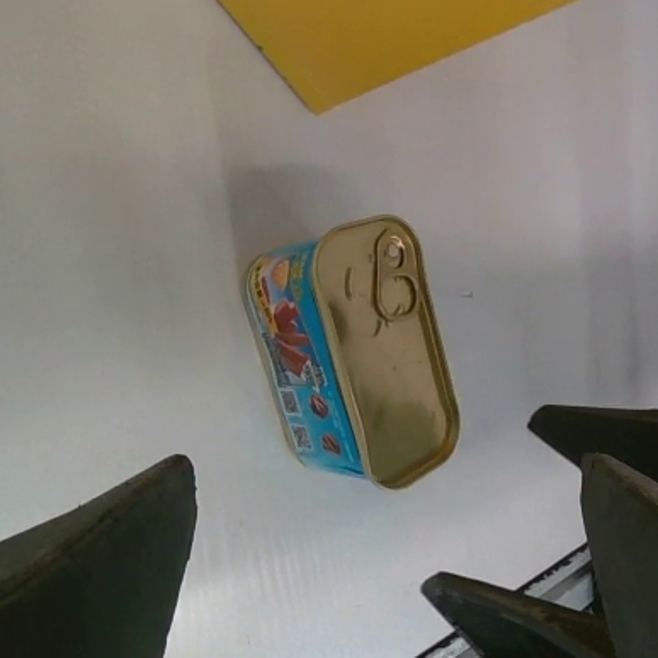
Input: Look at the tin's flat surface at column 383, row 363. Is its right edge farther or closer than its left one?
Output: farther
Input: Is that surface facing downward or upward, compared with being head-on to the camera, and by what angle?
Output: upward by 2°
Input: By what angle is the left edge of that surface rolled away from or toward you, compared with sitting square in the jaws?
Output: toward me by 43°
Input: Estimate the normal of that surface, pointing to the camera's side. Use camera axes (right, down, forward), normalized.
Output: (0.61, -0.07, -0.79)
